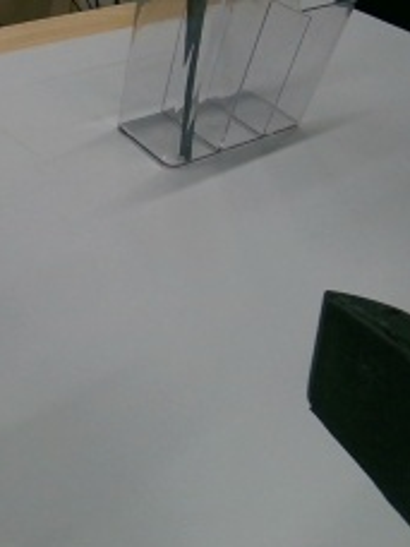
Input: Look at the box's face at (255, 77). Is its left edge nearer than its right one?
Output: yes
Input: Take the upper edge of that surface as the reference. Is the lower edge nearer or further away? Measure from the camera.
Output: further away
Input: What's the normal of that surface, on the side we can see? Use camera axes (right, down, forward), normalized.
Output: (0.65, 0.65, -0.40)
